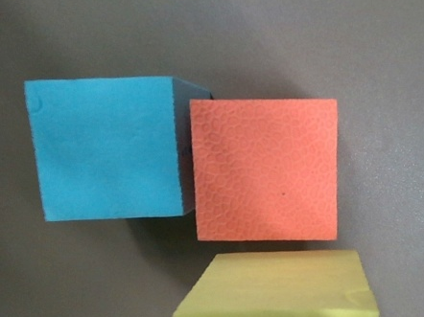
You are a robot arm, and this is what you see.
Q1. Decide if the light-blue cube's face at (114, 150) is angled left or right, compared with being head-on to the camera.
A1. left

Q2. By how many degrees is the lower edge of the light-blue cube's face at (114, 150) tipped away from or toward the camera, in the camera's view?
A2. away by 3°

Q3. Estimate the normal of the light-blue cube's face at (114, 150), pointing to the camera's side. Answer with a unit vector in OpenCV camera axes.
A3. x=-0.24, y=0.06, z=-0.97

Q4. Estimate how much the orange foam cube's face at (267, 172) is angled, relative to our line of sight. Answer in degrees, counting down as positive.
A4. 6

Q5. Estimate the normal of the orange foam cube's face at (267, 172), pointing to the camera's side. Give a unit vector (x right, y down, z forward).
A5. x=-0.25, y=0.07, z=-0.97

